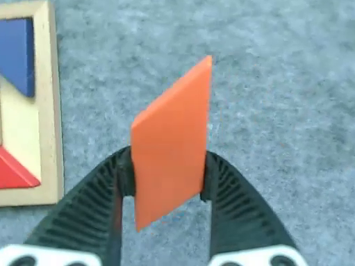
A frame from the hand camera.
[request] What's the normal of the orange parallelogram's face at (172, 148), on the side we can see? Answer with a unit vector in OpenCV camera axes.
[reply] x=-0.04, y=0.41, z=-0.91
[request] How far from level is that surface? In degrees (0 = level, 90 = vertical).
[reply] 22 degrees
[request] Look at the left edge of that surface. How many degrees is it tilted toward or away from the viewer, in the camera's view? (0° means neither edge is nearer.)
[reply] Away by 3 degrees
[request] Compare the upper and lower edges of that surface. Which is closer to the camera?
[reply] Upper
